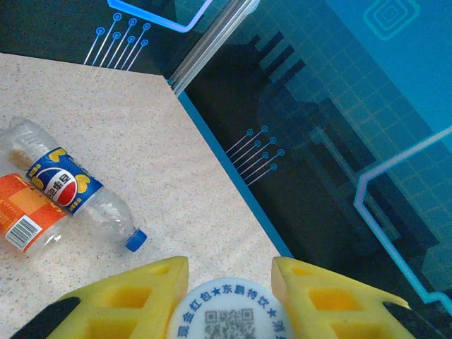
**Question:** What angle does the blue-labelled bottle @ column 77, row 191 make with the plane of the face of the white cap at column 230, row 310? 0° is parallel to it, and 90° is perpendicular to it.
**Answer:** 44°.

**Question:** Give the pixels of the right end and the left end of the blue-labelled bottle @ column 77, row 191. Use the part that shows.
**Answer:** column 140, row 246 and column 1, row 126

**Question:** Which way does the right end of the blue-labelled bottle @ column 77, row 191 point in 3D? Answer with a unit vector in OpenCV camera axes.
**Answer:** x=0.68, y=0.70, z=0.23

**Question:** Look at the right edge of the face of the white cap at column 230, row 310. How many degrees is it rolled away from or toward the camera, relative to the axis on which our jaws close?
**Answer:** Away from the camera by 2°.

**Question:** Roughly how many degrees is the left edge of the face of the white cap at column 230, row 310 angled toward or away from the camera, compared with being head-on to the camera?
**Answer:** Toward the camera by 2°.

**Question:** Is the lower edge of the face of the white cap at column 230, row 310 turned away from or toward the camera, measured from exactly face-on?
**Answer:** Toward the camera.

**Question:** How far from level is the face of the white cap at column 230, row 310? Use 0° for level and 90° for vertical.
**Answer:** 41°.

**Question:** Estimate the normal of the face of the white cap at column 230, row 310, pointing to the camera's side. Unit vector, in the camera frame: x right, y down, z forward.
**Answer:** x=0.02, y=-0.81, z=-0.59

